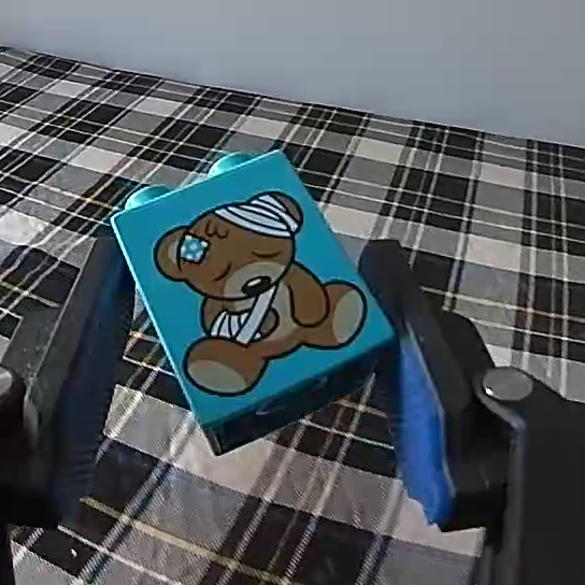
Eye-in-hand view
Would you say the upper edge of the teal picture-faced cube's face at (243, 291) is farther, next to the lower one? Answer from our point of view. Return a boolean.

True

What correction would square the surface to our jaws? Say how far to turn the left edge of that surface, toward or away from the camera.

Turn it away from the camera by 2°.

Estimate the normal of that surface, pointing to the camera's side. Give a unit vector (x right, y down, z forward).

[0.10, -0.38, -0.92]

